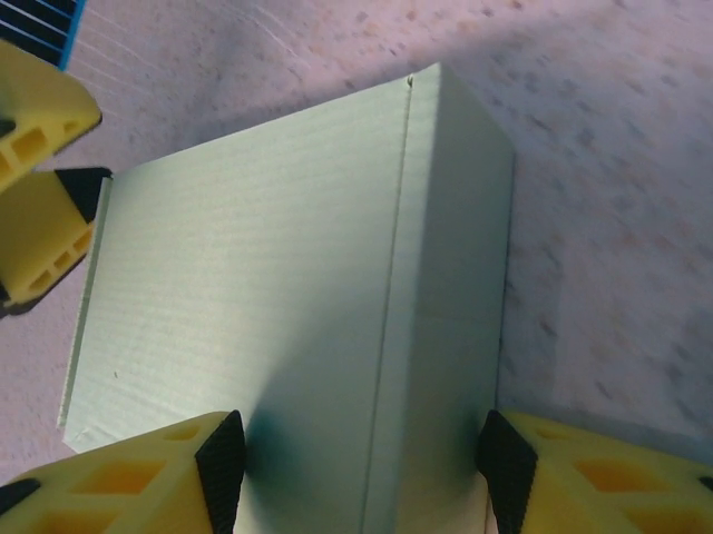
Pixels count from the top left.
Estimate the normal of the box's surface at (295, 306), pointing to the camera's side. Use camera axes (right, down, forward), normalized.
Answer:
(-0.62, -0.20, -0.76)
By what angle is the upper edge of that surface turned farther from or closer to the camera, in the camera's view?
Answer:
farther by 11 deg
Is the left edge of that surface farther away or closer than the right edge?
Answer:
farther away
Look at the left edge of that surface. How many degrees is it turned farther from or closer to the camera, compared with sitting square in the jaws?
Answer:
farther by 37 deg
